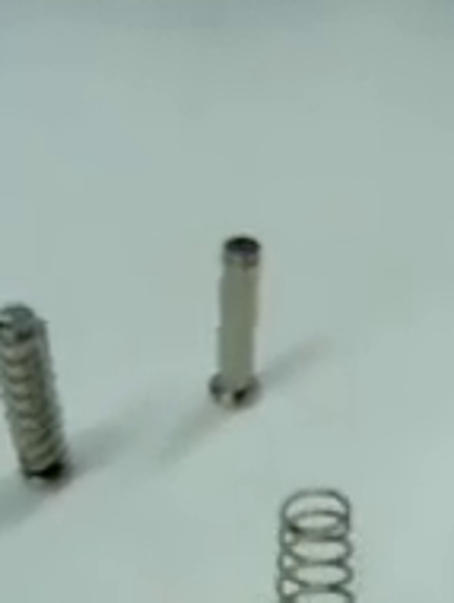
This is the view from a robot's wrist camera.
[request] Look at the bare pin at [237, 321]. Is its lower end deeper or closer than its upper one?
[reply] deeper
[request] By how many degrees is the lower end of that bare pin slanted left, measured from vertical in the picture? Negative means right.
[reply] 3
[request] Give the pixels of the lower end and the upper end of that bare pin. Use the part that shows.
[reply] [232, 407] and [242, 236]
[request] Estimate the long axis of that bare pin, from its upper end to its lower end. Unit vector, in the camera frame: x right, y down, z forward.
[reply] (-0.04, 0.81, 0.58)
